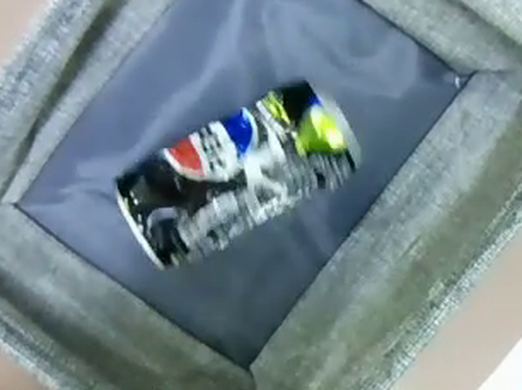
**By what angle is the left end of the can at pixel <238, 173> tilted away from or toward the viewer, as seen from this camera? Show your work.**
Ends: left <133, 234>; right <343, 115>
Axis, right to left (right, down, forward): [-0.86, 0.49, -0.14]
Result: 8 degrees toward the viewer

